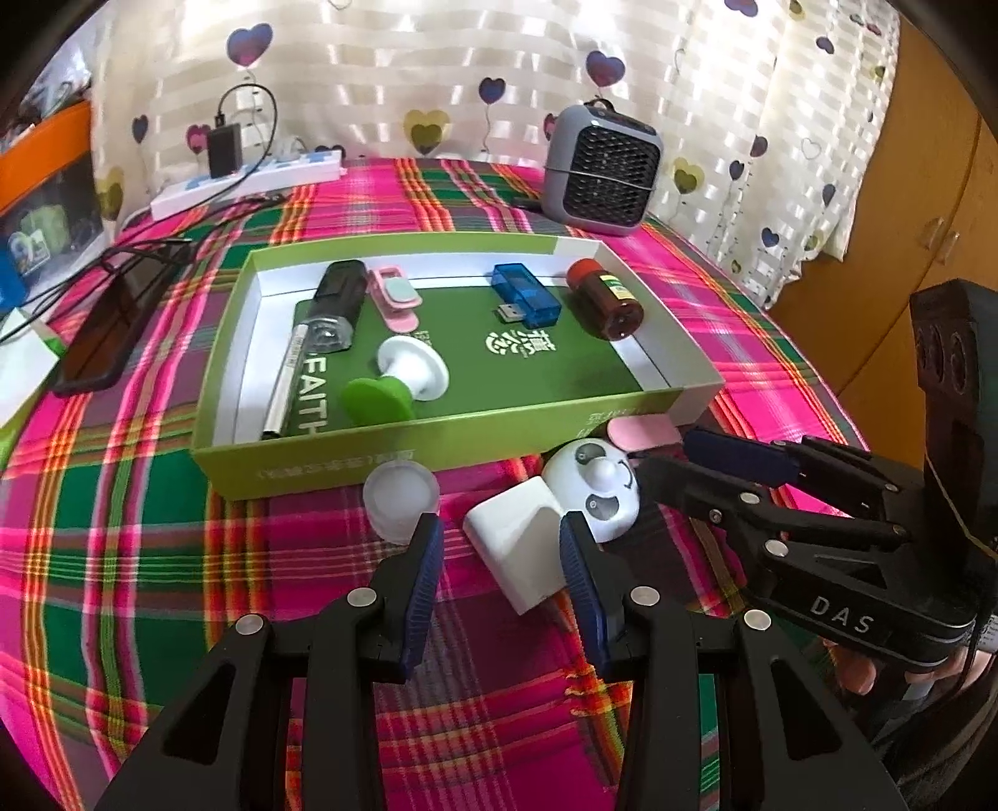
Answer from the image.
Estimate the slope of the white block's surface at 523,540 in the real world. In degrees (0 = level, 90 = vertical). 4°
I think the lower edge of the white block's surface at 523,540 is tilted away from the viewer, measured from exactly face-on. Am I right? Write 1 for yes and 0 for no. 0
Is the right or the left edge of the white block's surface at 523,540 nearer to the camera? Left
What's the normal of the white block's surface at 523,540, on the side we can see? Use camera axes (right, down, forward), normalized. x=0.19, y=-0.60, z=-0.78
